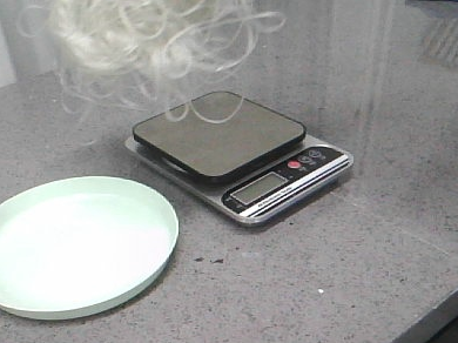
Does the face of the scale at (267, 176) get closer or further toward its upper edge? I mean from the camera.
Further.
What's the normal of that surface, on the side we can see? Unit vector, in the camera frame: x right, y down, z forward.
x=0.06, y=-0.80, z=-0.59
